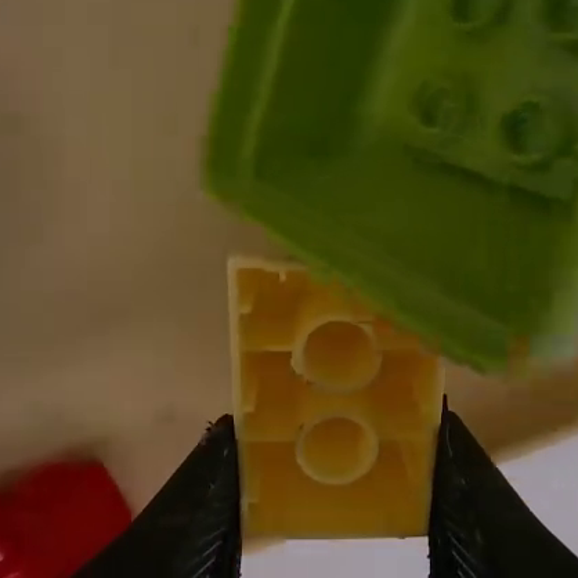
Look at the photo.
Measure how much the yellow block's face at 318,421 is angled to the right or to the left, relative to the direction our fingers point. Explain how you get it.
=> Normal (right, down, forward): [-0.08, 0.12, -0.99]
Fingers: [0.05, -0.50, 0.86]
Result: 1° to the left
